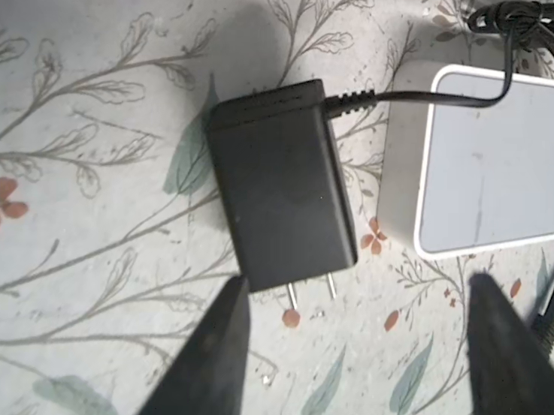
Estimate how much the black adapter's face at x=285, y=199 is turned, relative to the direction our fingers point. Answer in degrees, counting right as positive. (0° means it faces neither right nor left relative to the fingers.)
3
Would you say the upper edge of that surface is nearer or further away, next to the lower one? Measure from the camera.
Nearer
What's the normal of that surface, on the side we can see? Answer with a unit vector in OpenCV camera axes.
[-0.08, 0.48, -0.87]
